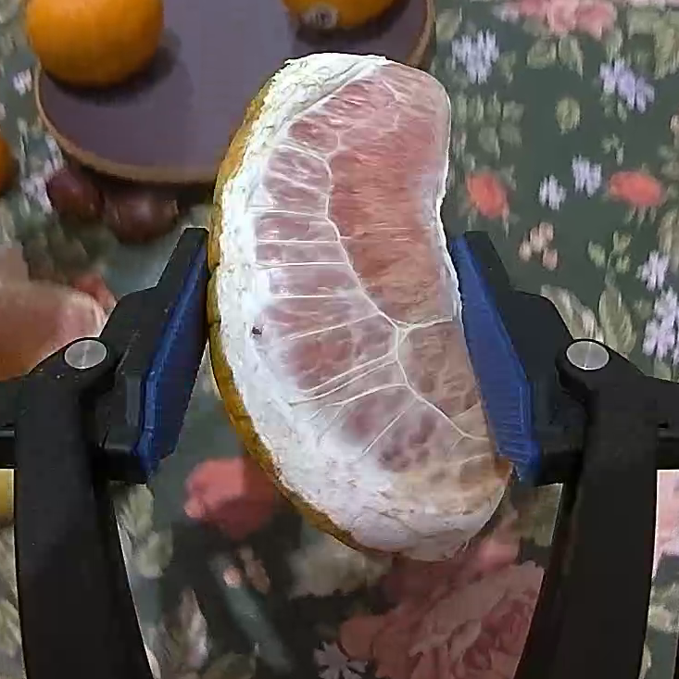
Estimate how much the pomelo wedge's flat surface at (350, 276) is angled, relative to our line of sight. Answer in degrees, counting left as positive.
-17

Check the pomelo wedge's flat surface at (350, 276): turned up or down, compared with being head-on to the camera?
Up

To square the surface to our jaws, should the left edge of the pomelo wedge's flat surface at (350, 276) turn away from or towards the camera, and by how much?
Turn it 14° away from the camera

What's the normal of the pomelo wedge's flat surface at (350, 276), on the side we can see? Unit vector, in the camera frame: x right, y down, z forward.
x=0.25, y=-0.27, z=-0.93

